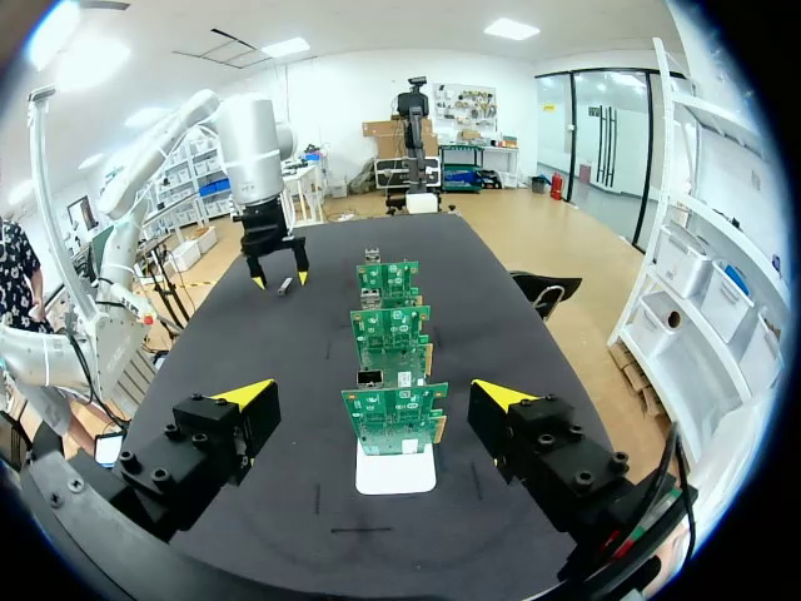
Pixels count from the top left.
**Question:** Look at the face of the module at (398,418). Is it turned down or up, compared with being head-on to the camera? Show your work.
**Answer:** Normal (right, down, forward): x=0.05, y=0.60, z=-0.80
Result: Down

